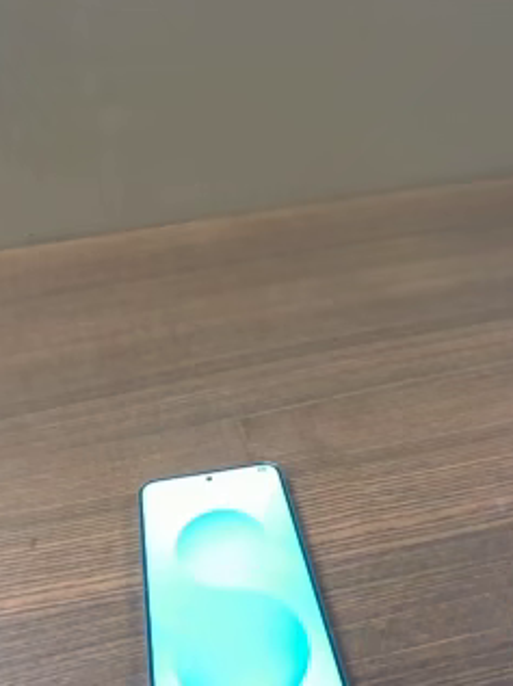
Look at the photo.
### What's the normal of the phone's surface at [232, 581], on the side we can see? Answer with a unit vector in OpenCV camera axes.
(-0.06, -0.82, -0.57)

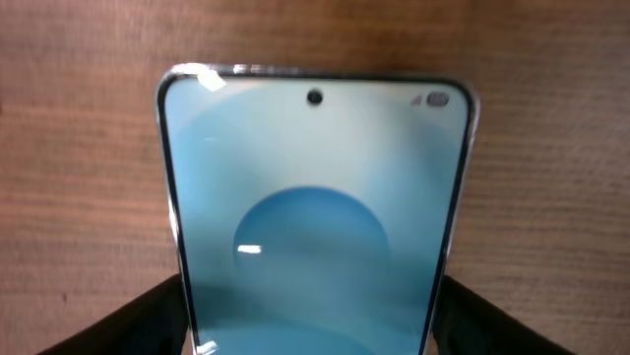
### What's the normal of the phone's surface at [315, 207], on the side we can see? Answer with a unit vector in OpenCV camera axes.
(0.01, 0.34, -0.94)

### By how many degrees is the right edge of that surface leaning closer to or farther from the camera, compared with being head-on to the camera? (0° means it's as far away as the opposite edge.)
1° farther

